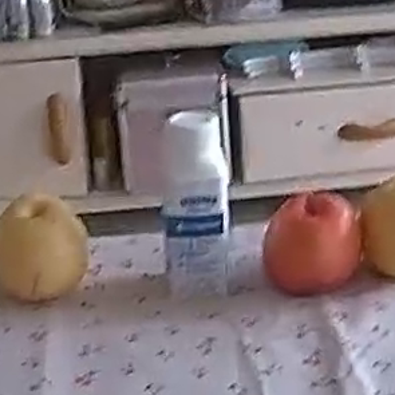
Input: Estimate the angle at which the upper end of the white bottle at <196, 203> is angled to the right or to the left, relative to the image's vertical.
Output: Left by 2 degrees.
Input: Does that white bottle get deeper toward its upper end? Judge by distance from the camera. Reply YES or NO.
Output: NO
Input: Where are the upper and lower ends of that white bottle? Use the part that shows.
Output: <193, 110> and <198, 297>
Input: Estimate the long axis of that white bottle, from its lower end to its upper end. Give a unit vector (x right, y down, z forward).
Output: x=-0.03, y=-0.95, z=-0.30
